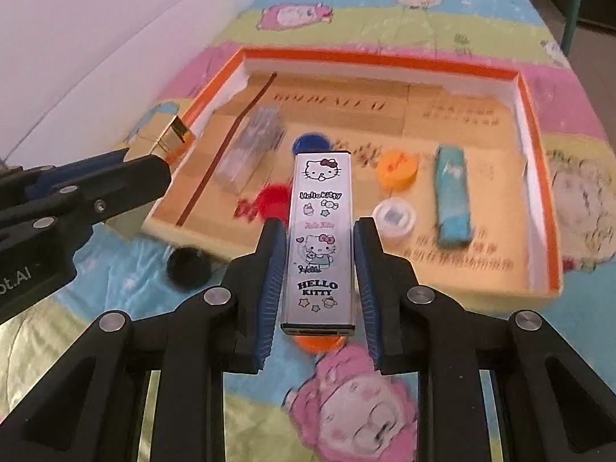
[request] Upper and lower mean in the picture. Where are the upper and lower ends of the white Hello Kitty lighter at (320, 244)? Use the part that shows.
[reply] (323, 150) and (316, 337)
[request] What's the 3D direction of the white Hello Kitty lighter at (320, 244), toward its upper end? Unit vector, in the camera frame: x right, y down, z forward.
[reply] [0.05, -0.90, 0.44]
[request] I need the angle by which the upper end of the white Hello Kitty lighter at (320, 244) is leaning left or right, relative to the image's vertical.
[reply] 2° right
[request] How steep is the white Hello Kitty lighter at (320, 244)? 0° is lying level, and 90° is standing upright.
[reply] 6°
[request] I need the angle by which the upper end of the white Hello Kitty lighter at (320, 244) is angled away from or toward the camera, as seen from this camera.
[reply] 26° away
